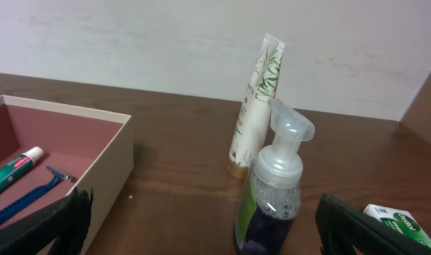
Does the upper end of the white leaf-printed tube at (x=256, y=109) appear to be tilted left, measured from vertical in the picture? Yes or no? no
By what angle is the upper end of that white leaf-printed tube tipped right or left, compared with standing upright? right by 1 degree
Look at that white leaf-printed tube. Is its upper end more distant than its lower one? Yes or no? no
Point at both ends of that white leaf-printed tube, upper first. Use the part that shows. (x=277, y=35) and (x=236, y=177)
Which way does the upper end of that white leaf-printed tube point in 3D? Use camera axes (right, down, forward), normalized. (0.18, -0.87, -0.46)
